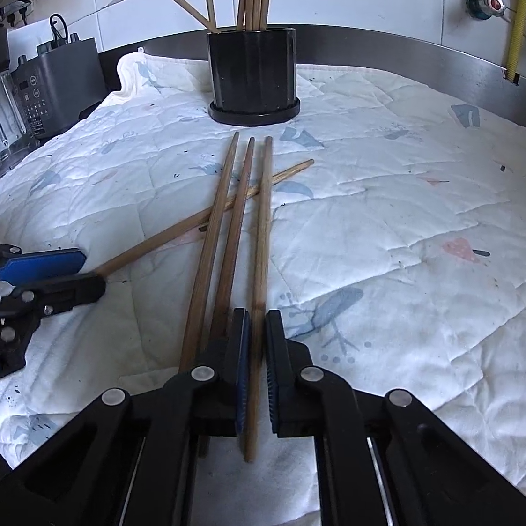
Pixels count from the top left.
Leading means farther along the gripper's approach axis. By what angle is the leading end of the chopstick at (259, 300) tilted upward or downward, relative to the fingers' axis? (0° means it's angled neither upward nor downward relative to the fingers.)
30° upward

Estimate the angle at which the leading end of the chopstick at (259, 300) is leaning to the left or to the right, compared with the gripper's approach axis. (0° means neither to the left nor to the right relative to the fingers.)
4° to the right

